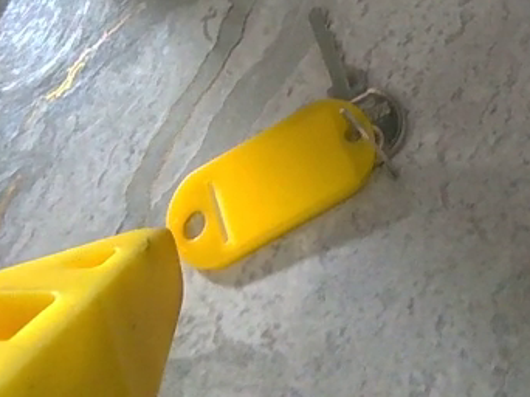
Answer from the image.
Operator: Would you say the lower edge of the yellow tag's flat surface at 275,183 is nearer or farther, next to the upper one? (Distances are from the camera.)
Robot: Nearer
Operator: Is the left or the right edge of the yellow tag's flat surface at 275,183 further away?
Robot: Left
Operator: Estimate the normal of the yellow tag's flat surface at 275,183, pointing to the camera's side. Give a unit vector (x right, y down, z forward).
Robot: x=-0.44, y=-0.22, z=-0.87
